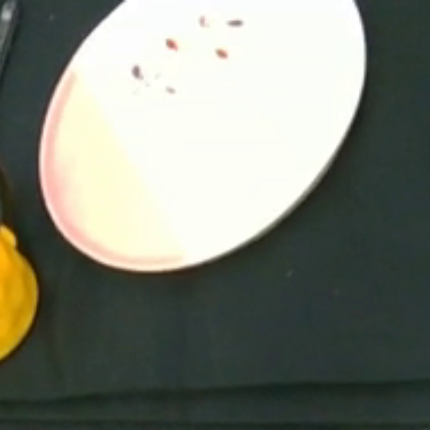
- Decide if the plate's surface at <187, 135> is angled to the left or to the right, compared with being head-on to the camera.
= Left.
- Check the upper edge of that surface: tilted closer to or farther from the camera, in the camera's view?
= Farther.
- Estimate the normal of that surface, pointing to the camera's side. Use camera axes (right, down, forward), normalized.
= (-0.38, -0.50, -0.78)
